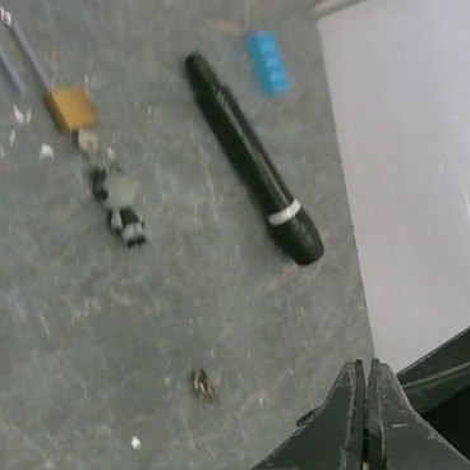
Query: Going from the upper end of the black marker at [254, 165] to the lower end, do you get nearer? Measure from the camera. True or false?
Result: False
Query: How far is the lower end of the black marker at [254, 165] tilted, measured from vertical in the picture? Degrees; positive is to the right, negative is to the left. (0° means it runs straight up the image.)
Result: 32
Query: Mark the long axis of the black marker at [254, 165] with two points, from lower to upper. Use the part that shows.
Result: [314, 262] and [187, 57]
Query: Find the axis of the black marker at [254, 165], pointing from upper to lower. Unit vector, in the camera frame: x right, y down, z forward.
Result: (0.53, 0.80, 0.28)
